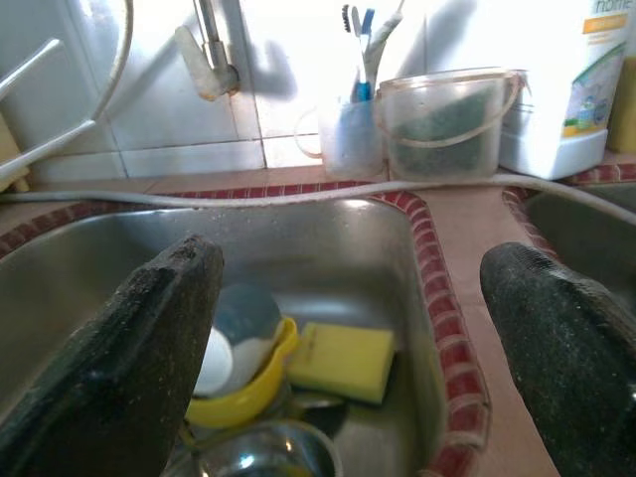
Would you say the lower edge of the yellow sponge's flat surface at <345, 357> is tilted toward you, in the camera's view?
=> Yes.
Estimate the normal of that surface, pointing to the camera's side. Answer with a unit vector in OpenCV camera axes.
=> x=-0.16, y=-0.80, z=-0.58
